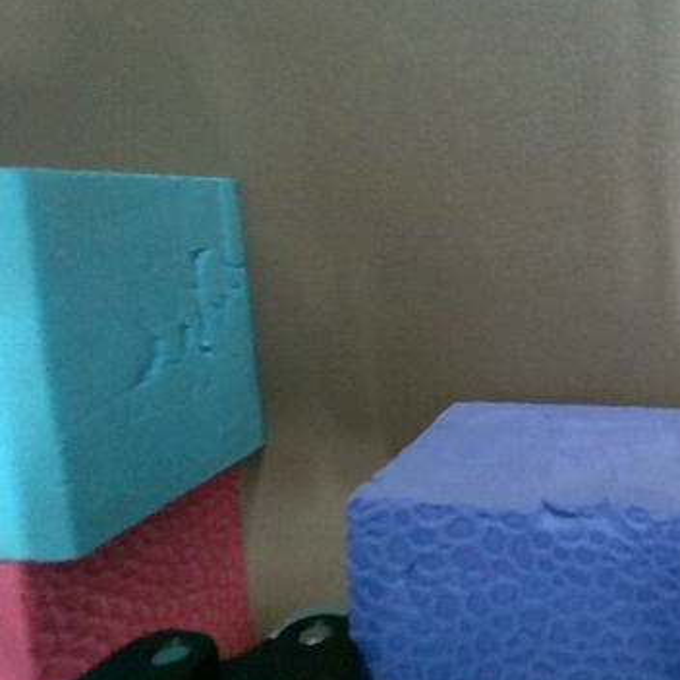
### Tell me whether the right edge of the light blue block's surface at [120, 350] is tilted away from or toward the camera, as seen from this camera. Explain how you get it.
Normal (right, down, forward): x=0.92, y=-0.04, z=-0.40
Result: Away.

